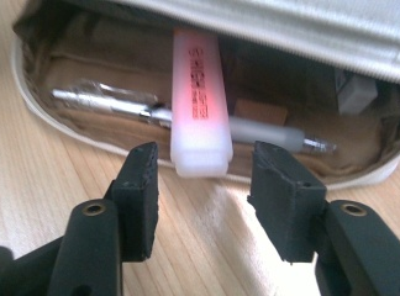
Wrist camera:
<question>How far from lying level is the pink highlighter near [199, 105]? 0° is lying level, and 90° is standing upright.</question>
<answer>2 degrees</answer>
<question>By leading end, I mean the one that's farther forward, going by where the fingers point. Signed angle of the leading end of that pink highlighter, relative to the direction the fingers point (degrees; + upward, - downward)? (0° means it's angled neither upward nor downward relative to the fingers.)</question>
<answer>44</answer>
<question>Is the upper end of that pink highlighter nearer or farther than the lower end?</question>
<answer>farther</answer>
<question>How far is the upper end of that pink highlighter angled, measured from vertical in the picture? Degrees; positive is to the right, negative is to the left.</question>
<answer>-3</answer>
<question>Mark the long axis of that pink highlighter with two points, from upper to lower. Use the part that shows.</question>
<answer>[195, 28] and [203, 176]</answer>
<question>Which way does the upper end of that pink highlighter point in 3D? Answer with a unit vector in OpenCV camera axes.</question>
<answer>(-0.05, -0.88, 0.47)</answer>
